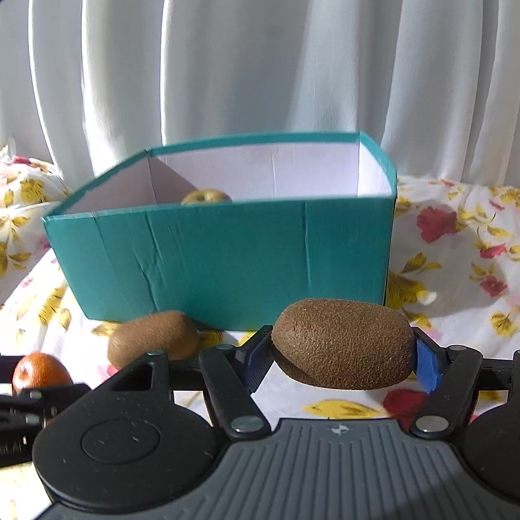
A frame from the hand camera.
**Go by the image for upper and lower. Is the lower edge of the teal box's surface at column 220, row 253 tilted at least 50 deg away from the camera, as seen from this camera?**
Nope.

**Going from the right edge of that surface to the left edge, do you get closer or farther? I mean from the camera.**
Farther.

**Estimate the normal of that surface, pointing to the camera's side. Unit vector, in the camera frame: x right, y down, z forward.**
(-0.16, 0.56, -0.81)

